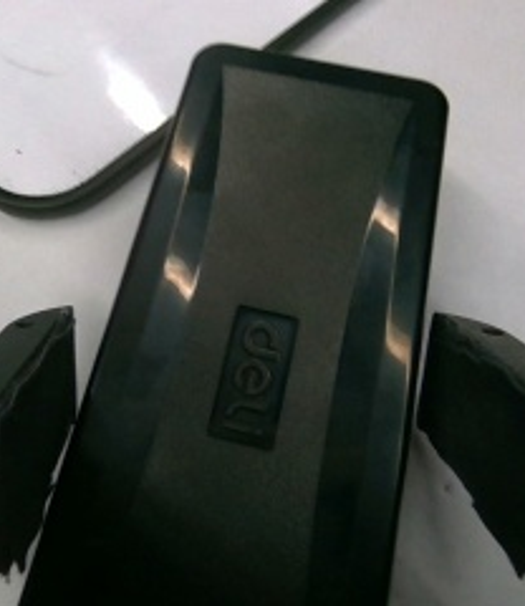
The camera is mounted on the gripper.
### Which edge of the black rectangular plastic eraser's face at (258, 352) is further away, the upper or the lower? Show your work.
Normal (right, down, forward): [0.09, -0.30, -0.95]
Result: upper

